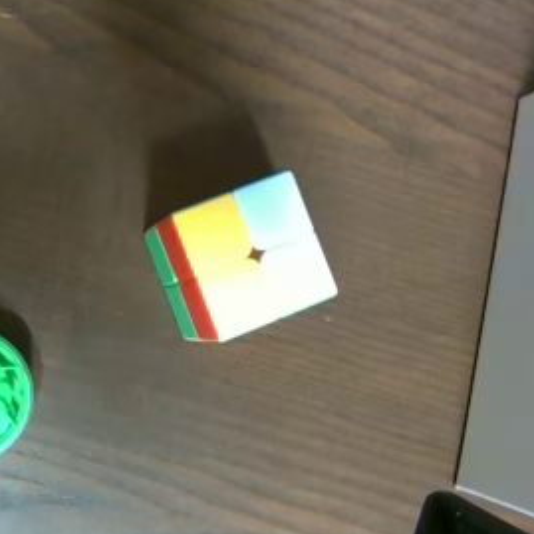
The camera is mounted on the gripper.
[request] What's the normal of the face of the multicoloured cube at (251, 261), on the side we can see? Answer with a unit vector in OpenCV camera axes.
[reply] [0.37, -0.09, -0.93]
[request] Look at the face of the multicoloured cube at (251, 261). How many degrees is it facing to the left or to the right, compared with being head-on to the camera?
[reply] To the right by 20 deg.
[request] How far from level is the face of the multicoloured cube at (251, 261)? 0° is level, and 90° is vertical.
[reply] 0 deg.
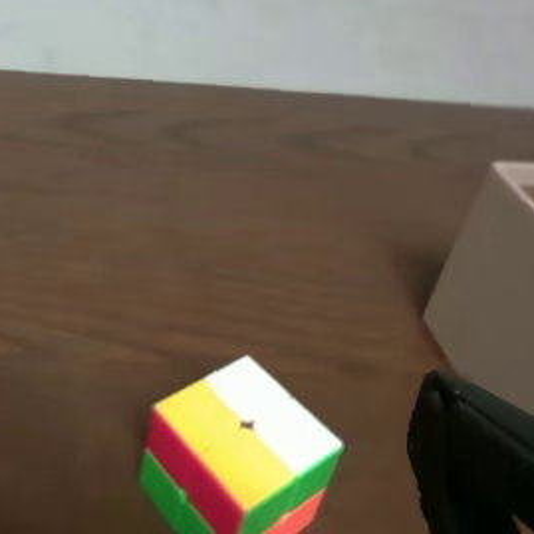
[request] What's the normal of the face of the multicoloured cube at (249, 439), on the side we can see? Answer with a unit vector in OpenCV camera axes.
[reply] [0.20, -0.77, -0.61]
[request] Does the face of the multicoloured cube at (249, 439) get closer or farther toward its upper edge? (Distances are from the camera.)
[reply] Farther.
